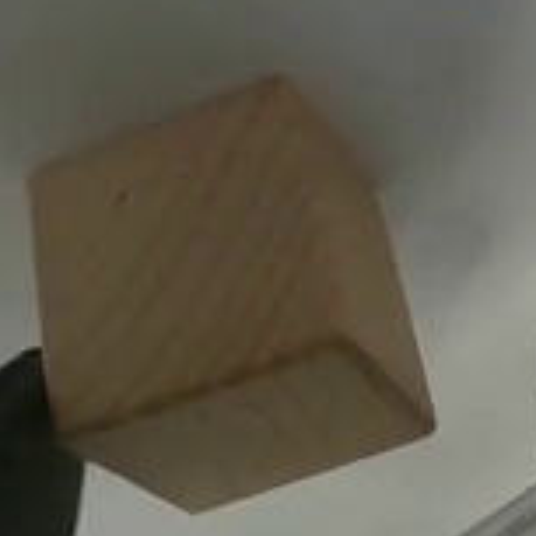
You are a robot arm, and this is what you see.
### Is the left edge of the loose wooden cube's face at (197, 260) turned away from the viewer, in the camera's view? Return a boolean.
true

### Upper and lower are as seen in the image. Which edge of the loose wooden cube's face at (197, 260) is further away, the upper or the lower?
upper

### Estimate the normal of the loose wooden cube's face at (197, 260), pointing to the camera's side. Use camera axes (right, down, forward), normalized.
[-0.33, -0.38, -0.87]

